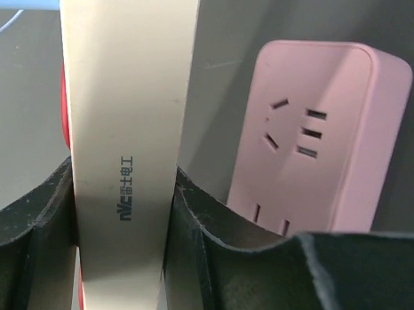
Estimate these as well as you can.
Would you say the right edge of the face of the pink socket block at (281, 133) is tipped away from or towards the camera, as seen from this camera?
towards
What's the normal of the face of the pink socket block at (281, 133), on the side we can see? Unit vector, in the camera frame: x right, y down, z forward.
(-0.70, 0.02, -0.71)
